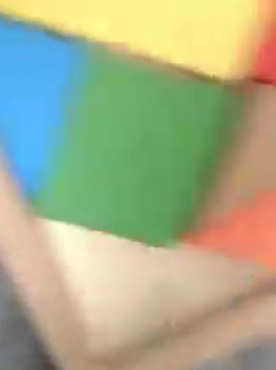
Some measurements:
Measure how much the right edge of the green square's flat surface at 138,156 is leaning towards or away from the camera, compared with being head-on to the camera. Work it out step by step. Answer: Normal (right, down, forward): (0.40, 0.23, -0.89)
Result: away by 24°
